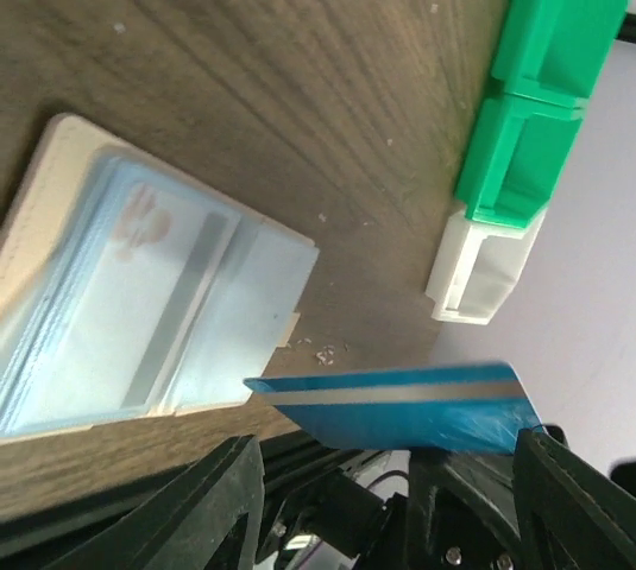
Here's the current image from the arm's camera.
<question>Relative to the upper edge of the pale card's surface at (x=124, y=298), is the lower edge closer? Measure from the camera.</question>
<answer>nope</answer>
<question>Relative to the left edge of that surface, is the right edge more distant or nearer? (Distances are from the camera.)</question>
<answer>more distant</answer>
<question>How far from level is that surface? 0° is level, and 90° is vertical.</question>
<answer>2 degrees</answer>
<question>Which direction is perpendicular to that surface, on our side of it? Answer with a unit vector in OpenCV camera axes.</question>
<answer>[0.78, 0.42, -0.46]</answer>
